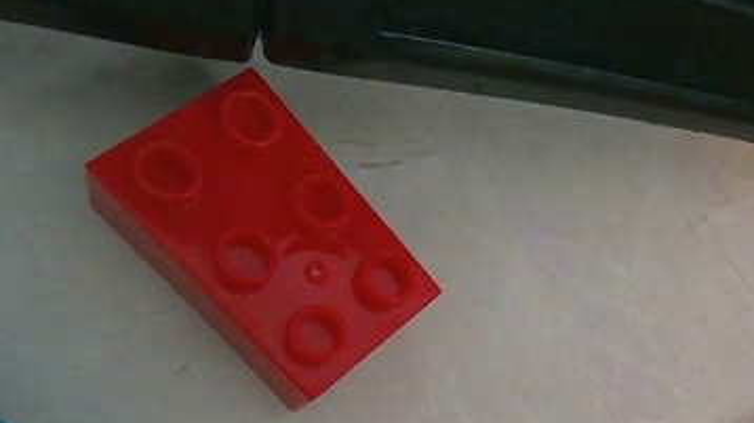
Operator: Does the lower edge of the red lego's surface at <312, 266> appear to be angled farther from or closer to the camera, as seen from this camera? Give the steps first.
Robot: Normal (right, down, forward): [0.25, -0.27, -0.93]
Result: closer to the camera
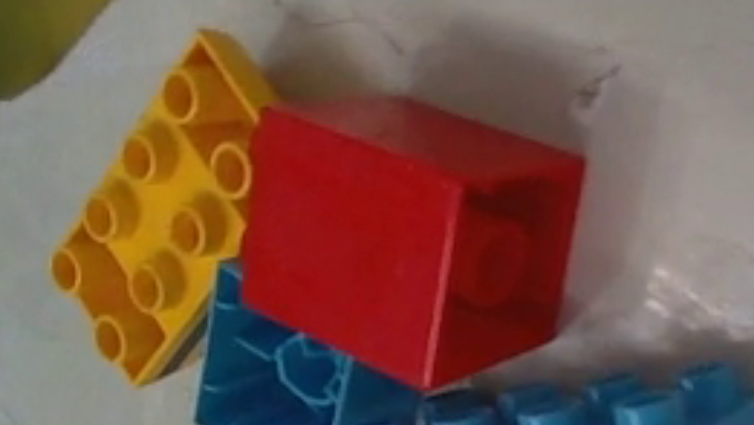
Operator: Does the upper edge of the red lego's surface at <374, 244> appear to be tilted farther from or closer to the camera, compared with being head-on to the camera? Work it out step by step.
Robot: Normal (right, down, forward): [-0.67, 0.13, -0.74]
Result: closer to the camera
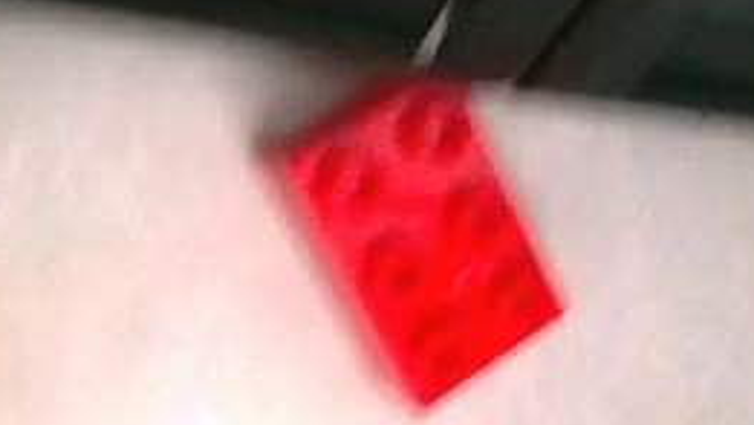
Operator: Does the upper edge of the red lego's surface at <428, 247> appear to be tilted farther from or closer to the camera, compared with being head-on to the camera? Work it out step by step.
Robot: Normal (right, down, forward): [0.38, 0.15, -0.91]
Result: closer to the camera
